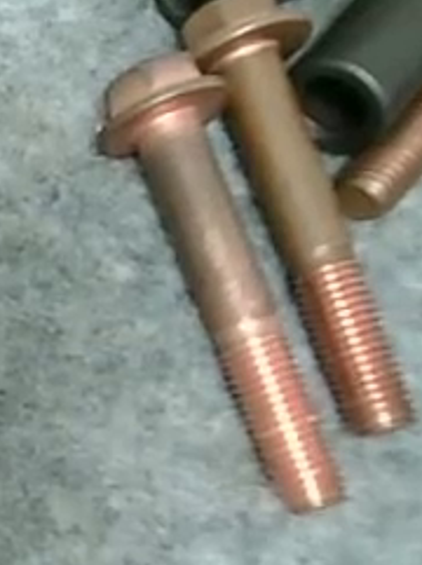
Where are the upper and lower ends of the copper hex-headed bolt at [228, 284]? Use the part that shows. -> [140, 64] and [318, 507]
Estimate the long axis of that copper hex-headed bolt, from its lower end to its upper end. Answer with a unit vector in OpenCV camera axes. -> (-0.35, -0.91, 0.22)
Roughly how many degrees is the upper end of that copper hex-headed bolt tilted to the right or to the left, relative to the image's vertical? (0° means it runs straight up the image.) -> left by 22 deg
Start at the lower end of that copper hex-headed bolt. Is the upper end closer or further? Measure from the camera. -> further
